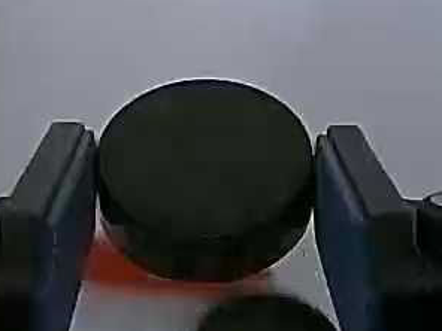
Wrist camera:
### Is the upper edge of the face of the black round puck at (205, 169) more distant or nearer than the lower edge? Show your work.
Normal (right, down, forward): x=-0.04, y=-0.67, z=-0.74
Result: More distant.

